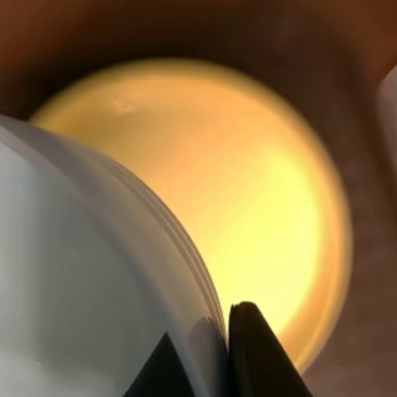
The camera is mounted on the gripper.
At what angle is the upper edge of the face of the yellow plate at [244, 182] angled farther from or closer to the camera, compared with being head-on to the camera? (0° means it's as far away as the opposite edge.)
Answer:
4° farther
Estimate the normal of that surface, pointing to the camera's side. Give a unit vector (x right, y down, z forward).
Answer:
[0.00, -0.03, -1.00]
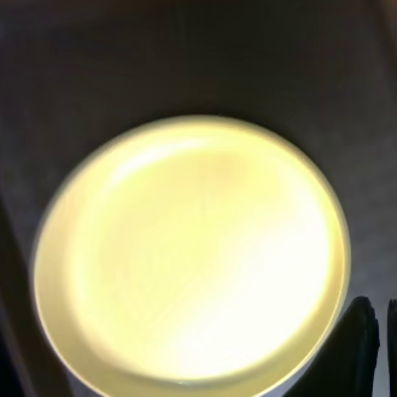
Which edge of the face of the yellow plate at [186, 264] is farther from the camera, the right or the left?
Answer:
Left
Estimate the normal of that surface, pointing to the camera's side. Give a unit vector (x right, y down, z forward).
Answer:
[-0.15, -0.03, -0.99]
